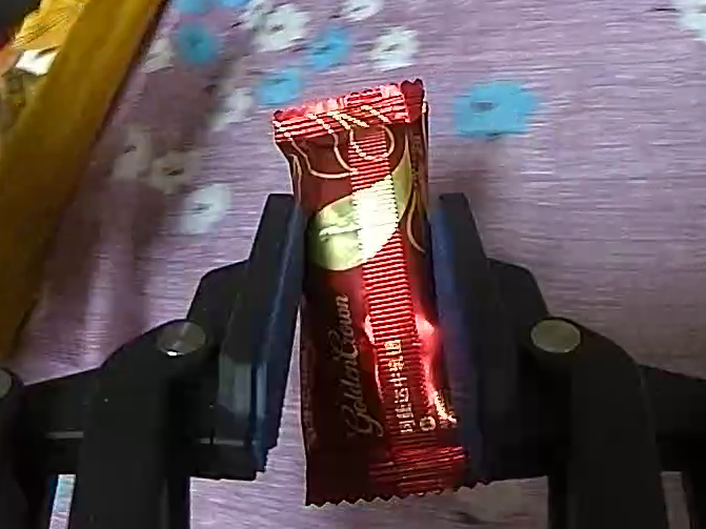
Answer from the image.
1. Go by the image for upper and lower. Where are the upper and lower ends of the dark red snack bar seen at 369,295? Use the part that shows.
355,85 and 383,502
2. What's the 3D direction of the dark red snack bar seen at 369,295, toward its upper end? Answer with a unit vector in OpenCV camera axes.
[-0.05, -0.97, 0.24]
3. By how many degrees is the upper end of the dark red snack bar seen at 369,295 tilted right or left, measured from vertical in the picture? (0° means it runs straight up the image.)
Left by 4°
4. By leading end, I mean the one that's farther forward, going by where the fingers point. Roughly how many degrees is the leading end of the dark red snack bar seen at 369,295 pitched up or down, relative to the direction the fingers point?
Up by 41°
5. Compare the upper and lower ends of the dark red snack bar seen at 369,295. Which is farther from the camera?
Upper
